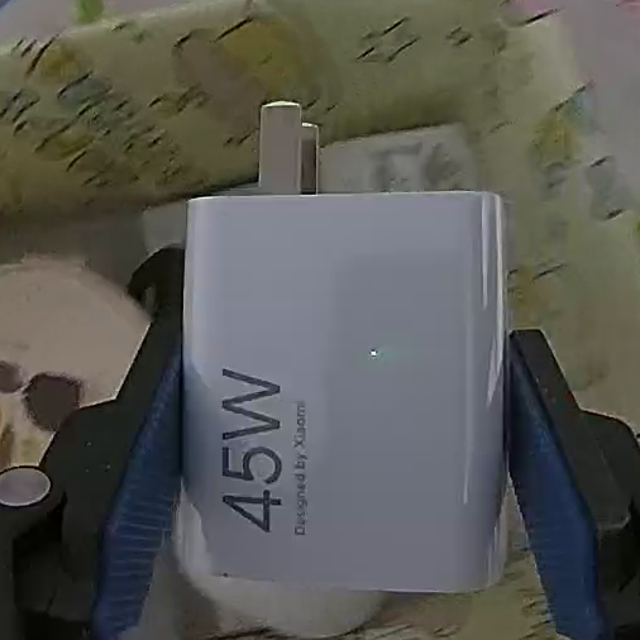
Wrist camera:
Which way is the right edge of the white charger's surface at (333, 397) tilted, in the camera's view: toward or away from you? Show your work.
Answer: Normal (right, down, forward): x=-0.18, y=-0.04, z=-0.98
Result: Toward.
